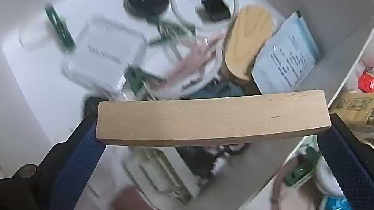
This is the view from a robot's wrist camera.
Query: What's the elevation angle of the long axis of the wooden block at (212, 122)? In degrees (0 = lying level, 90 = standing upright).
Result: 10°.
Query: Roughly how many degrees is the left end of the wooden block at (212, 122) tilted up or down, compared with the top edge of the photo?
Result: Down by 3°.
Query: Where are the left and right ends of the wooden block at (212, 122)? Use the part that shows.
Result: (95, 123) and (329, 110)
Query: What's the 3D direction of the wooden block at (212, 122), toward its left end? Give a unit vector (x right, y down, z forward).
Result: x=-0.99, y=0.04, z=0.09
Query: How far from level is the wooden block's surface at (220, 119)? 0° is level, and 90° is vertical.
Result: 11°.
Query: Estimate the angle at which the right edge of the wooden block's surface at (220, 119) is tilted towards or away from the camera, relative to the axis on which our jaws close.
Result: Towards by 1°.
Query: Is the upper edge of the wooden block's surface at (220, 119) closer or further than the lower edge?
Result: Further.
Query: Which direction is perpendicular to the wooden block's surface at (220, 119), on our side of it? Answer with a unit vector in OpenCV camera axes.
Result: x=-0.10, y=-0.33, z=-0.94
